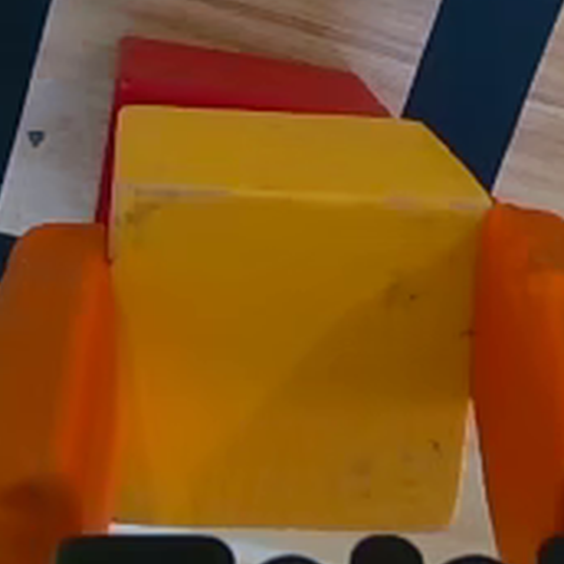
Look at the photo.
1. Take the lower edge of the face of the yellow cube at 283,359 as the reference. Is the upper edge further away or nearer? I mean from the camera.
nearer
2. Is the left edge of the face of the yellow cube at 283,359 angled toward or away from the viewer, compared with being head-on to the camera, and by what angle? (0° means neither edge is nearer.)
5 degrees toward the viewer
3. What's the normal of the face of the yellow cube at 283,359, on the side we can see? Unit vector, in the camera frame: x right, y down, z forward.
(0.08, 0.40, -0.91)
